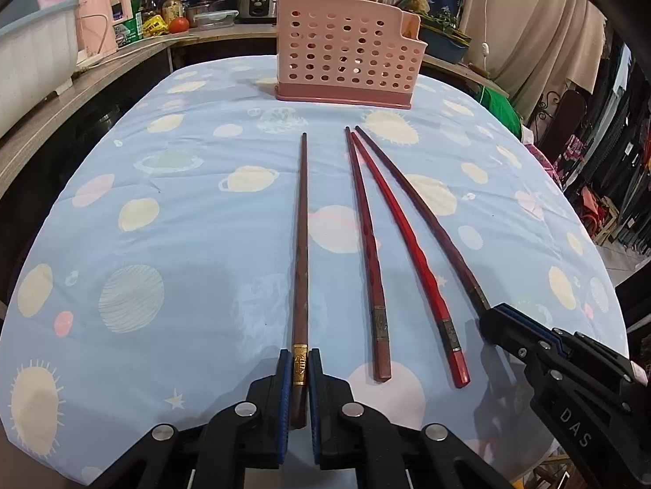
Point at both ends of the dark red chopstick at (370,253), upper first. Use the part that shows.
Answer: (346,127) and (383,382)
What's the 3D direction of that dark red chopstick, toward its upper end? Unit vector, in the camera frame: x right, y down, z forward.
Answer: x=-0.02, y=-0.78, z=0.62
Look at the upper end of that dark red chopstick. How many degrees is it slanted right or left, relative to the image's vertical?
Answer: 8 degrees left
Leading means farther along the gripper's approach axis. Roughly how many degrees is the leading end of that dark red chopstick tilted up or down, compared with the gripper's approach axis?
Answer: 45 degrees up
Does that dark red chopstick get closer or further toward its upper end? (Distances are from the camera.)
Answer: further
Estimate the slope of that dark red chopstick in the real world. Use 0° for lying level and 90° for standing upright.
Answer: 1 degree
